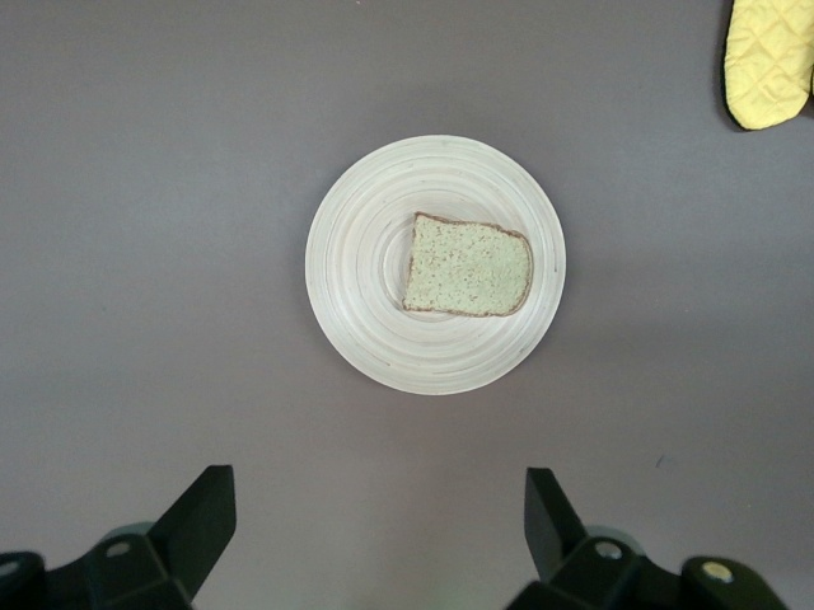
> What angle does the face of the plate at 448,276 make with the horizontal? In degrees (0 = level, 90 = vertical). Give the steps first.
Normal (right, down, forward): x=-0.14, y=0.18, z=-0.97
Up: x=-0.03, y=0.16, z=-0.99
Result: 7°.
